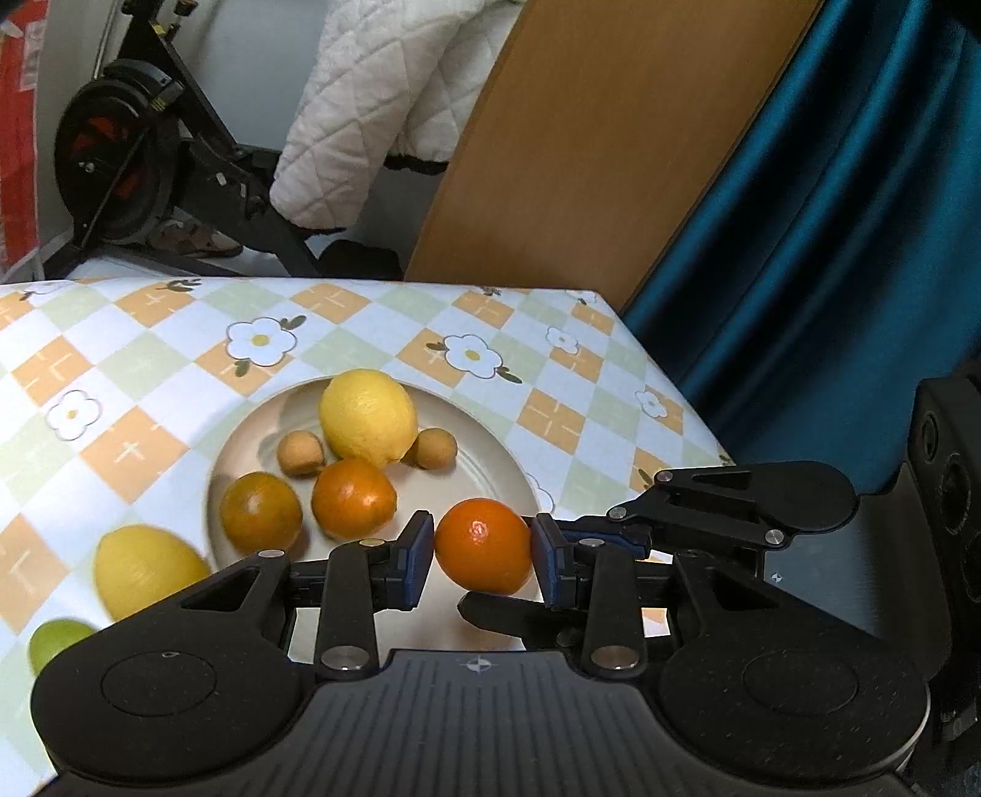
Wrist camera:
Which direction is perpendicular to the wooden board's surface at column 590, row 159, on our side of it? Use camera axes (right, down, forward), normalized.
(-0.03, 0.69, -0.72)
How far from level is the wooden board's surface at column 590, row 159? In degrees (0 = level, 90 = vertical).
89°.
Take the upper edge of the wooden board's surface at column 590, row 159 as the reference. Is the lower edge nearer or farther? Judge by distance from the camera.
Farther.
